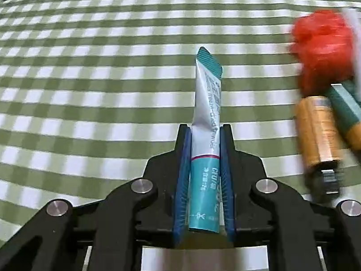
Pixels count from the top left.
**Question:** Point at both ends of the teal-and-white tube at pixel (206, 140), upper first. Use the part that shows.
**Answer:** (209, 47) and (203, 232)

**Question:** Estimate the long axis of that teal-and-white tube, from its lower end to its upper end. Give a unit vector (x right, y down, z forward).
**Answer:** x=0.08, y=-0.88, z=0.46

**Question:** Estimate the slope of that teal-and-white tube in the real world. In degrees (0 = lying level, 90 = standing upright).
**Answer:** 3°

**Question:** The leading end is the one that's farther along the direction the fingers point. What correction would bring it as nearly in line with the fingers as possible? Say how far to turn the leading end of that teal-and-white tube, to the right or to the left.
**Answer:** turn it 2° to the left

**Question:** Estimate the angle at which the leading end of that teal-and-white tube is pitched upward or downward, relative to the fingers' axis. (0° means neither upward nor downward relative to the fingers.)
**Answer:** 32° upward

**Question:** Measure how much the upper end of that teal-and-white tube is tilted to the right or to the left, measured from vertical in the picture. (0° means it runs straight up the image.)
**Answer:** 2° to the right

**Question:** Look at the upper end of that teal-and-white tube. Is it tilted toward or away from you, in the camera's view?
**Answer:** away from me

